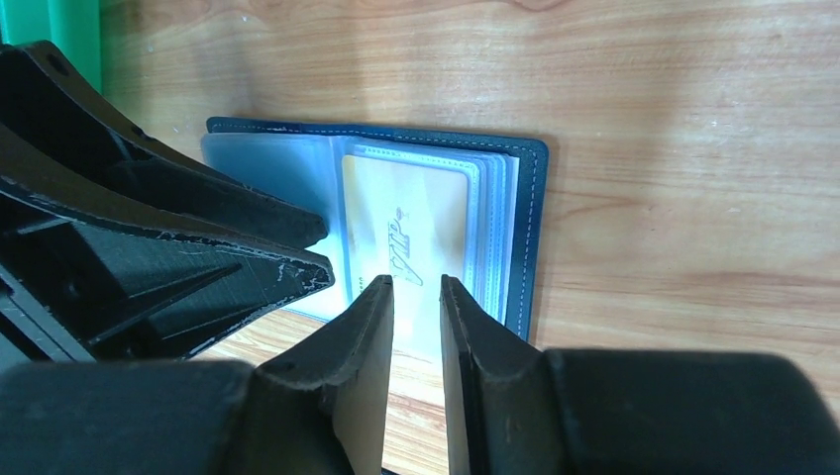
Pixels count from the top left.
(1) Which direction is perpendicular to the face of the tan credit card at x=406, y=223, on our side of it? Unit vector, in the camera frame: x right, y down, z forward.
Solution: x=-0.48, y=0.36, z=-0.80
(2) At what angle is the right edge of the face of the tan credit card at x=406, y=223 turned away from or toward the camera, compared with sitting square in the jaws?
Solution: Toward by 28°.
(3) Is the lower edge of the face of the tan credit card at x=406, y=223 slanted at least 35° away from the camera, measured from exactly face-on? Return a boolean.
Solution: False
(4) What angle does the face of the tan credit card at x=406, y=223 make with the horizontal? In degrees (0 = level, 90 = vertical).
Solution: 3°.
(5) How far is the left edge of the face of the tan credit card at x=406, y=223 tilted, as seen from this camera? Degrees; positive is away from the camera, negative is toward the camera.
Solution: 32
